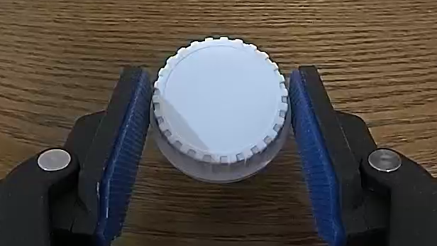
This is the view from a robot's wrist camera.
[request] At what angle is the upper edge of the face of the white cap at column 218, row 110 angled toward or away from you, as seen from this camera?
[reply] Away from me by 23 deg.
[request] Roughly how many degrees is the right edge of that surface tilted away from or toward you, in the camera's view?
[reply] Toward me by 3 deg.
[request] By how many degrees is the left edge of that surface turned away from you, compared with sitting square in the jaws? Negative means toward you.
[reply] 4
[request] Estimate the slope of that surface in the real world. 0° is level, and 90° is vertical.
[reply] 5 deg.
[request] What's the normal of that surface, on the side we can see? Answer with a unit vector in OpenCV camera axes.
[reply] (-0.05, -0.37, -0.93)
